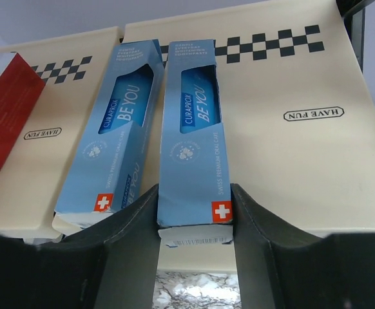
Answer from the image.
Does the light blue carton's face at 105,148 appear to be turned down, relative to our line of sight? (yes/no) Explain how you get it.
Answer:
Normal (right, down, forward): (-0.26, -0.56, -0.79)
Result: no
